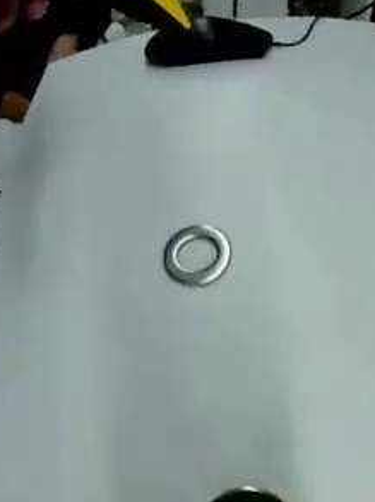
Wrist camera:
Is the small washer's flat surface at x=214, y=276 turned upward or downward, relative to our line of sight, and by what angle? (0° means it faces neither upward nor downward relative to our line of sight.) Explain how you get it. Normal (right, down, forward): [-0.17, -0.53, -0.83]
Result: Upward by 28°.
